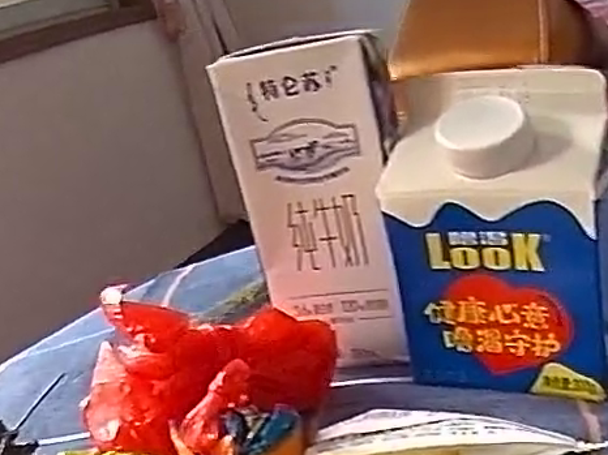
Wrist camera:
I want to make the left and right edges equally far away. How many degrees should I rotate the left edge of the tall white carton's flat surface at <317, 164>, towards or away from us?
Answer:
turn it towards us by 16 deg
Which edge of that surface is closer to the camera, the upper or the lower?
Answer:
upper
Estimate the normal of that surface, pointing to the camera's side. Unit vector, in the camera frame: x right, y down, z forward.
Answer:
[-0.28, 0.31, -0.91]
